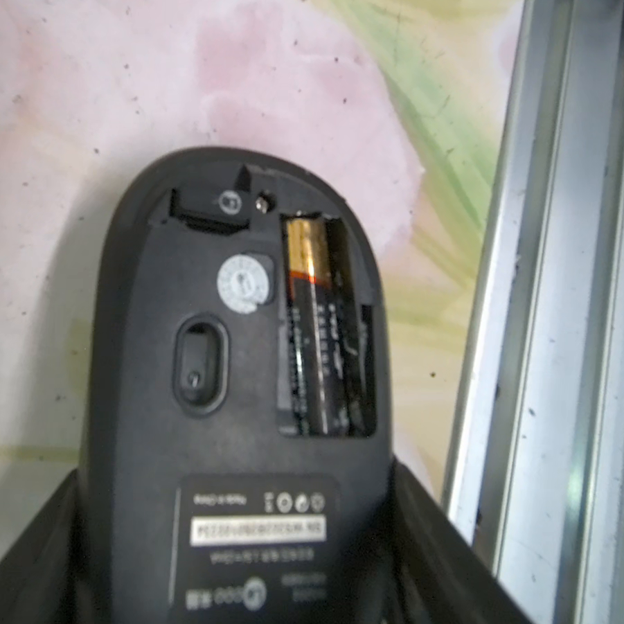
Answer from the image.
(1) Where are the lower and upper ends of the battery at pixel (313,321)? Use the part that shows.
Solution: (321,436) and (305,215)
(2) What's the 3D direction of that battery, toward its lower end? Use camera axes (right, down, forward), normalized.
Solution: x=0.06, y=0.98, z=-0.21
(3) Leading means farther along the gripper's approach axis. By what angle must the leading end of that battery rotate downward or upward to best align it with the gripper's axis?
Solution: turn it down by 41 deg
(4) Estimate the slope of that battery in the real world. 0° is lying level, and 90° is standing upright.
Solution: 13 deg
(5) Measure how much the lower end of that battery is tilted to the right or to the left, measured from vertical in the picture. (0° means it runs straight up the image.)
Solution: right by 4 deg
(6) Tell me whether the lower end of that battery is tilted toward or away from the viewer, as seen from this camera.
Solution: toward
